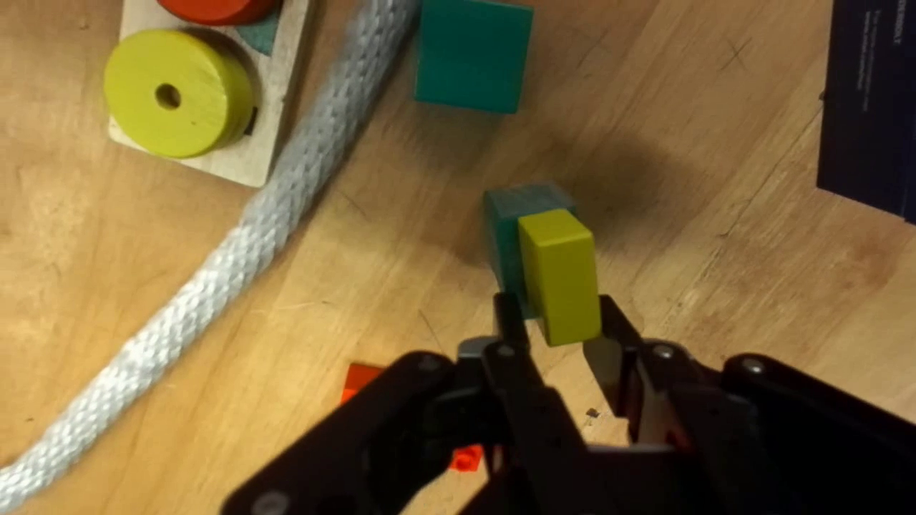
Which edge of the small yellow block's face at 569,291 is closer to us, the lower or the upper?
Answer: upper
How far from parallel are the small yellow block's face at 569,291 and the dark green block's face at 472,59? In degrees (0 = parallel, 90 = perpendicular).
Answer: 5°
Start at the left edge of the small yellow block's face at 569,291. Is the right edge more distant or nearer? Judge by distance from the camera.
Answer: more distant
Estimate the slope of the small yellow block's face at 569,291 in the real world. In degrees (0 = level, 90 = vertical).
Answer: 4°
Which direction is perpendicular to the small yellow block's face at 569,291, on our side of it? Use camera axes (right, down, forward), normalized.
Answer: (0.07, 0.30, -0.95)
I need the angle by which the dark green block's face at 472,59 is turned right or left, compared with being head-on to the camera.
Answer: right by 3°
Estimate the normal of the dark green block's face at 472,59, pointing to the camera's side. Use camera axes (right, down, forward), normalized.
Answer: (0.03, 0.37, -0.93)
